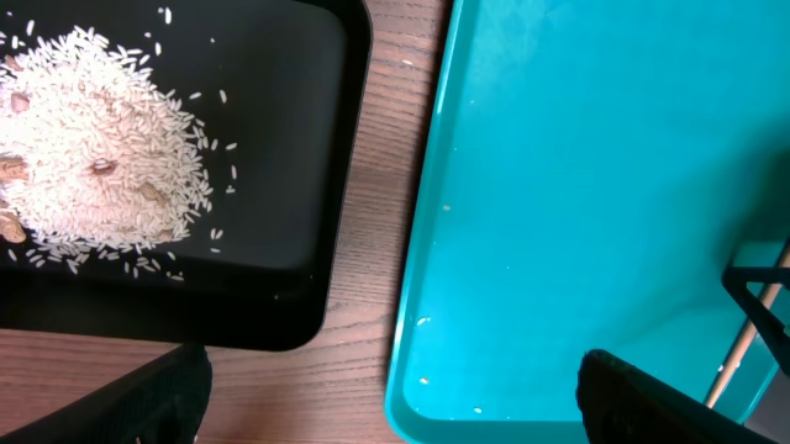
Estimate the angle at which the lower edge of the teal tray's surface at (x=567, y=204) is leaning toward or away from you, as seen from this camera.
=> 21° away
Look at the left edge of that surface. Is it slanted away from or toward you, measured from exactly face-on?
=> toward
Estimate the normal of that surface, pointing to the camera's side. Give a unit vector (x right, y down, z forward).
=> [0.11, 0.35, -0.93]
